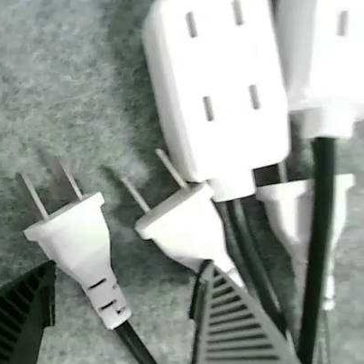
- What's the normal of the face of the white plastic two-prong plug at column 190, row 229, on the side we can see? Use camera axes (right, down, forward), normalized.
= x=0.35, y=0.21, z=-0.91
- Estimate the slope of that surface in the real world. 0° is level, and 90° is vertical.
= 13 degrees.
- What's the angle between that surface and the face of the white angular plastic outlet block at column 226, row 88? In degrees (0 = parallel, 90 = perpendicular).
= 10 degrees.
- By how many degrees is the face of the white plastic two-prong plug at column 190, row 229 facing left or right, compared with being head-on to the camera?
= 22 degrees right.
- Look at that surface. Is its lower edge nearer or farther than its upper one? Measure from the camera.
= Farther.
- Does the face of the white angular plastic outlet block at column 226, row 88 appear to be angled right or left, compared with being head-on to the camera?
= Right.
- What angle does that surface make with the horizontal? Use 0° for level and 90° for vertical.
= 3 degrees.
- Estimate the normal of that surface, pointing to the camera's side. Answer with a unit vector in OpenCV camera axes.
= x=0.23, y=0.10, z=-0.97
